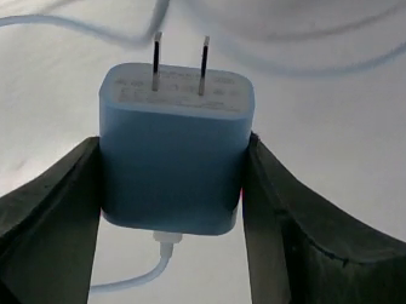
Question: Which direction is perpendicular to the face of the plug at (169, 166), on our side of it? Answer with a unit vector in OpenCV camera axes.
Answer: x=-0.01, y=0.53, z=-0.85

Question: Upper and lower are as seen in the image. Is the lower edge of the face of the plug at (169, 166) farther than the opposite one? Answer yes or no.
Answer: Yes

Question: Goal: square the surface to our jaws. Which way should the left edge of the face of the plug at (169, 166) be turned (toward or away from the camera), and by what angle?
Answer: Turn it toward the camera by 1 degree

